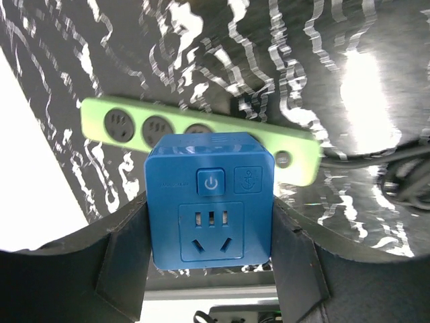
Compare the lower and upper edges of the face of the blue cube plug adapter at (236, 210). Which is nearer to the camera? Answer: upper
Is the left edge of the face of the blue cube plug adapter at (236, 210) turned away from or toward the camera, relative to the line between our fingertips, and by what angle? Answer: 3° toward
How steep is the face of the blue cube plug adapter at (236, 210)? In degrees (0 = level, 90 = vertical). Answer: 21°
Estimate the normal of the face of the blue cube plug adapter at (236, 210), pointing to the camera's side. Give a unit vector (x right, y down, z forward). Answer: x=0.05, y=0.20, z=-0.98
